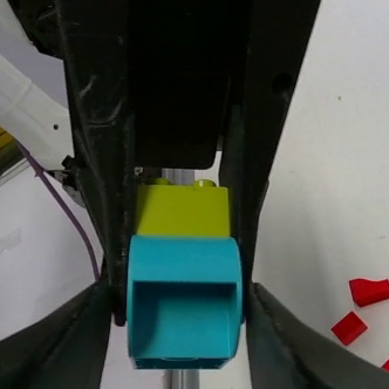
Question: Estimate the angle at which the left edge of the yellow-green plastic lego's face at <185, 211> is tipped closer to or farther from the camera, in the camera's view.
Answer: closer by 3°

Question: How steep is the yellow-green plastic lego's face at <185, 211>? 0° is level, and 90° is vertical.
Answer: 41°

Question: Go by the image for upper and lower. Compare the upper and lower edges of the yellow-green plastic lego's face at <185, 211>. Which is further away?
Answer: upper

